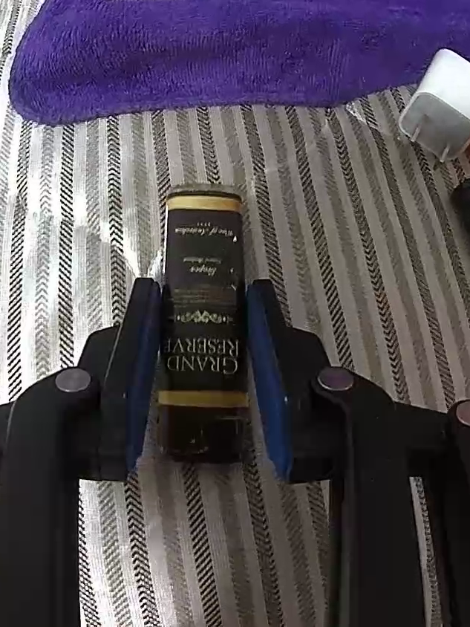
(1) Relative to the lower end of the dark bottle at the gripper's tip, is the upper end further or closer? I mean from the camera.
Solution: Further.
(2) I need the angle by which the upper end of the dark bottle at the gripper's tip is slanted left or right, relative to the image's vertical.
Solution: 1 degree right.
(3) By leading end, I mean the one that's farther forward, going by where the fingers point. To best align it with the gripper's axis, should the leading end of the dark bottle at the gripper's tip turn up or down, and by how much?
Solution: Turn it 45 degrees down.
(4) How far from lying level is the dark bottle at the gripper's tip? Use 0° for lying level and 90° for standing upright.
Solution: 1 degree.
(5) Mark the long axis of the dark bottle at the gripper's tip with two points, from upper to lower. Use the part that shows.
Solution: <208, 185> and <201, 463>
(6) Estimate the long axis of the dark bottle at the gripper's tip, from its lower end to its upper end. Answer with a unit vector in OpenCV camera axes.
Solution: [0.00, -0.98, 0.22]
